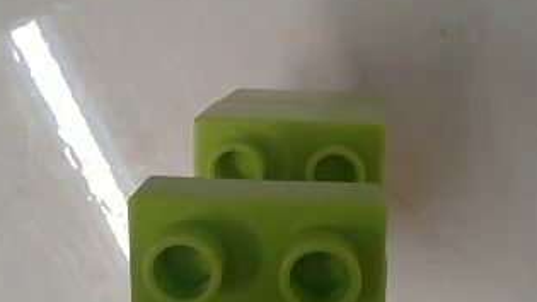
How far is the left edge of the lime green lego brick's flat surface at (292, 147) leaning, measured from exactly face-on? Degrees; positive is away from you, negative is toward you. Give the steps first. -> Normal (right, down, forward): [-0.05, 0.20, -0.98]
Result: 1
